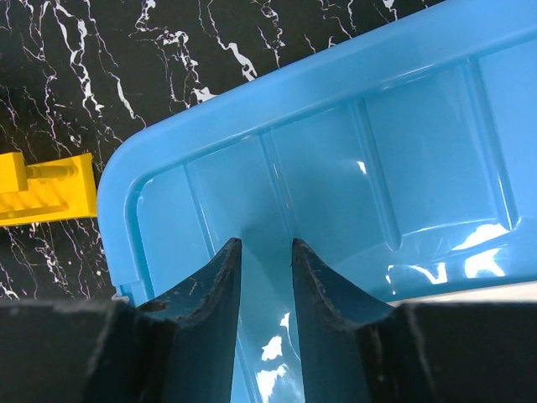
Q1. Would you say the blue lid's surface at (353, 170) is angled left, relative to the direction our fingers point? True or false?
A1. True.

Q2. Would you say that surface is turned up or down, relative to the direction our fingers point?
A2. Up.

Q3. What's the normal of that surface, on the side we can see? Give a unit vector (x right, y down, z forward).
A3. (-0.30, 0.16, -0.94)

